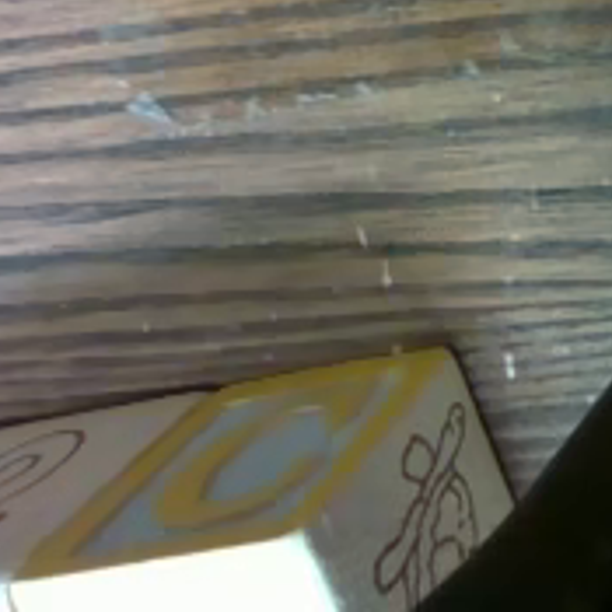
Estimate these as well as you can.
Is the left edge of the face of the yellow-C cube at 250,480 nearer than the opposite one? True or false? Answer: false
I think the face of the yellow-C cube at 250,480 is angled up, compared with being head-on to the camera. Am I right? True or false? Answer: true
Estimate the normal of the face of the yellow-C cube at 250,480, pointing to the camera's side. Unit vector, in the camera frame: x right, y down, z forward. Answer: [-0.38, -0.85, -0.35]
